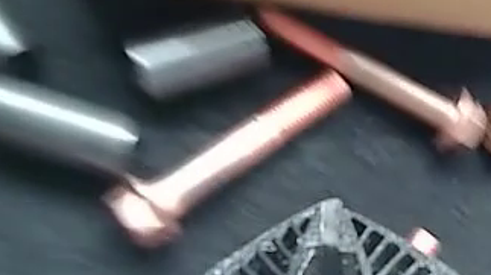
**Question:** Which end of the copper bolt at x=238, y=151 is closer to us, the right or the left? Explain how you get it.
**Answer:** Ends: right x=344, y=79; left x=123, y=229
Axis, left to right (right, down, forward): x=0.77, y=-0.53, z=0.34
Result: The left end.

